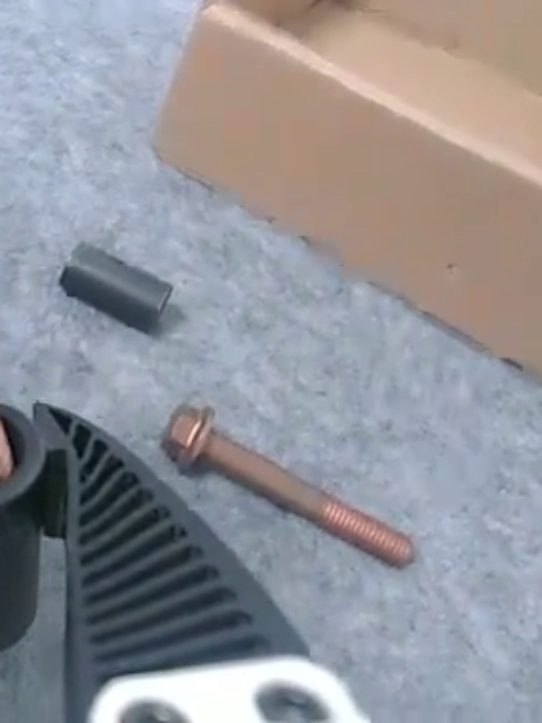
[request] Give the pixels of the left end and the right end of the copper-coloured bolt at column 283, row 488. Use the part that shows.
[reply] column 167, row 424 and column 413, row 558
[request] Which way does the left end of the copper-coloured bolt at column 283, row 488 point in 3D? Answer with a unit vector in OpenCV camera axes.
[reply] (-0.86, -0.46, -0.21)
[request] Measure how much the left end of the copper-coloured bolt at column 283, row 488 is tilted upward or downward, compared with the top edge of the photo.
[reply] Up by 29°
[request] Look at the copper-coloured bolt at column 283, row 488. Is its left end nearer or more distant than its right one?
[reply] Nearer
